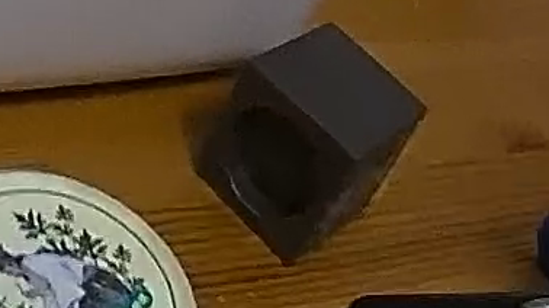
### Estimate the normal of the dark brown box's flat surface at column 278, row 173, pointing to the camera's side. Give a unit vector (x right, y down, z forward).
[-0.51, 0.30, -0.81]

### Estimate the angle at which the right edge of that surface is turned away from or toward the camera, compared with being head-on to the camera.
Toward by 32 deg.

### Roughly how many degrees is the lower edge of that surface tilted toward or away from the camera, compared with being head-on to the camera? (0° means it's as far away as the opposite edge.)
Away by 21 deg.

